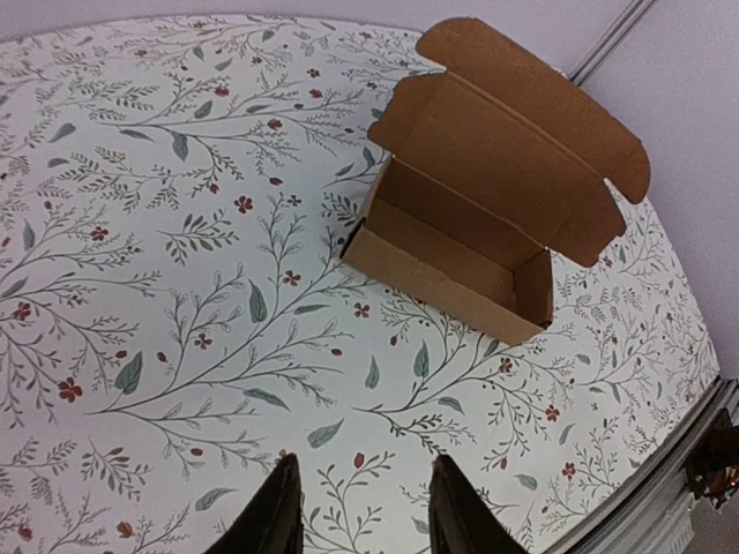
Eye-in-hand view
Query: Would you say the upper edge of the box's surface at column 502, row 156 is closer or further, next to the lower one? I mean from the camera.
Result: Closer
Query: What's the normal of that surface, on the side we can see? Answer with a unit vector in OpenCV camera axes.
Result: (-0.21, 0.71, -0.67)
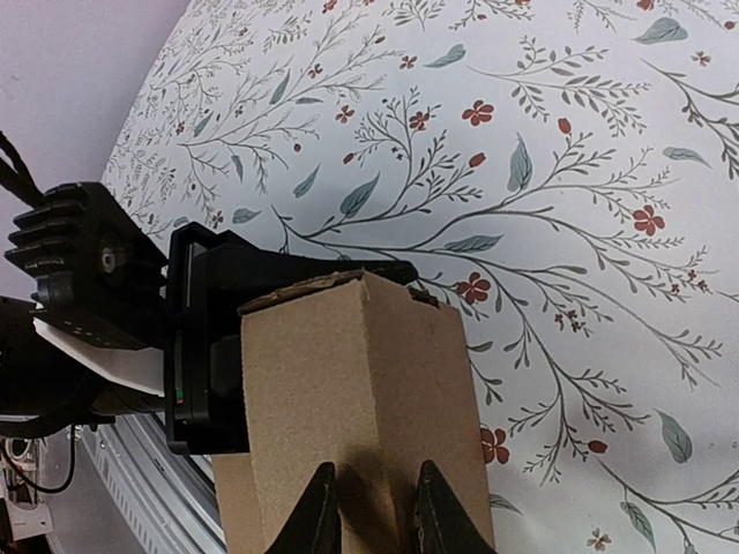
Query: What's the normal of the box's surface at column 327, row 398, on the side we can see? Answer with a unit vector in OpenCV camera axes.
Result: (-0.48, -0.22, -0.85)
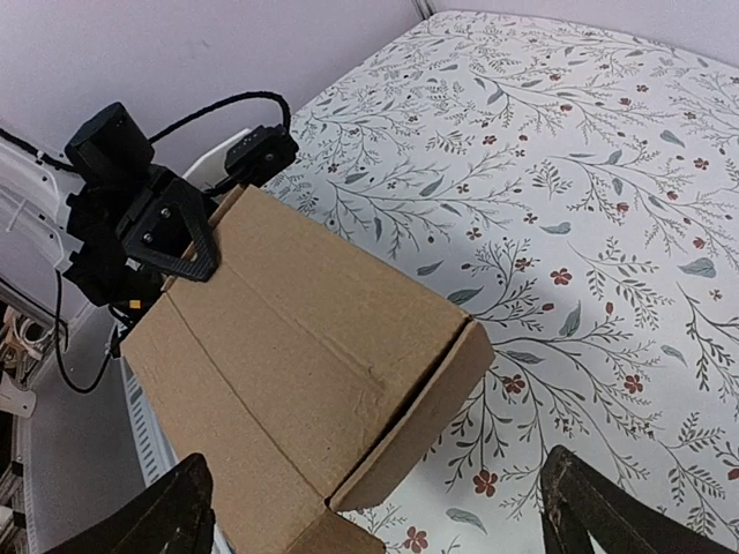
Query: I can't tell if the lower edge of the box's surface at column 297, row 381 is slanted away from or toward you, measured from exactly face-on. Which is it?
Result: Toward me
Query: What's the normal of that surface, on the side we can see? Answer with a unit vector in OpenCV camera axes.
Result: (-0.40, -0.43, -0.81)
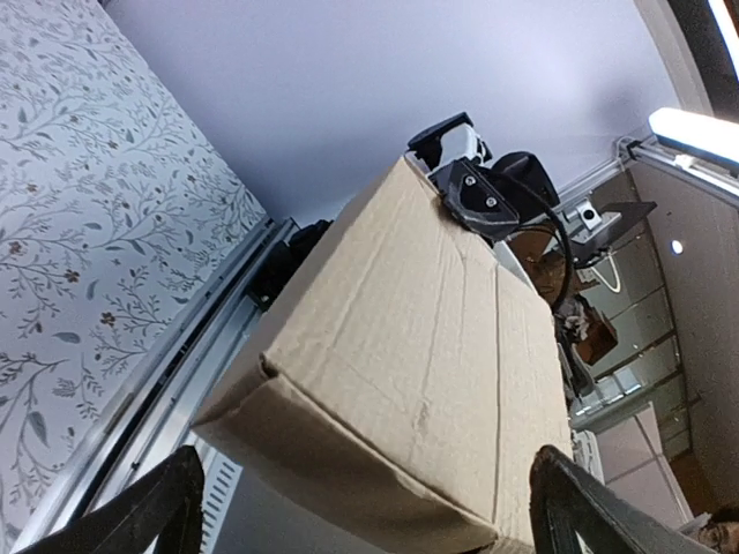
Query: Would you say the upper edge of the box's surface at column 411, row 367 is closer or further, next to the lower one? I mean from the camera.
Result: Further
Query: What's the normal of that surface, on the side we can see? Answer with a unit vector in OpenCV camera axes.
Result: (0.66, -0.54, -0.52)
